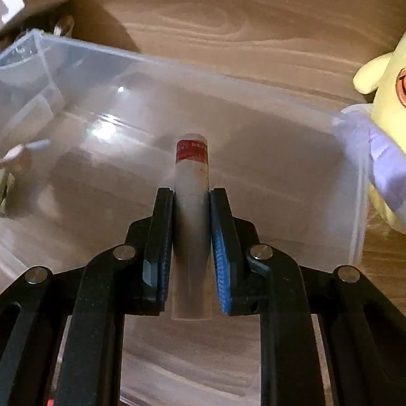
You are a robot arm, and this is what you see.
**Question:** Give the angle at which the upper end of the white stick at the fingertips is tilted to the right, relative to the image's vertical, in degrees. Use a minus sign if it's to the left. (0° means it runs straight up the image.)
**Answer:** 0

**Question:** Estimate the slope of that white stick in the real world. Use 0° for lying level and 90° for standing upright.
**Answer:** 5 degrees.

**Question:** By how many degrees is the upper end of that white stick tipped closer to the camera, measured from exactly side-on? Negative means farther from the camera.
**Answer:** -19

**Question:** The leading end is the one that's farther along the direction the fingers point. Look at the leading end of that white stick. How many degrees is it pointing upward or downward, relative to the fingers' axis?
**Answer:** 39 degrees up.

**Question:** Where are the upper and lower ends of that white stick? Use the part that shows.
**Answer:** (191, 134) and (191, 319)

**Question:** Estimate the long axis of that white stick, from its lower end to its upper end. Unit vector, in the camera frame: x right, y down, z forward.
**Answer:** x=-0.02, y=-0.93, z=0.37

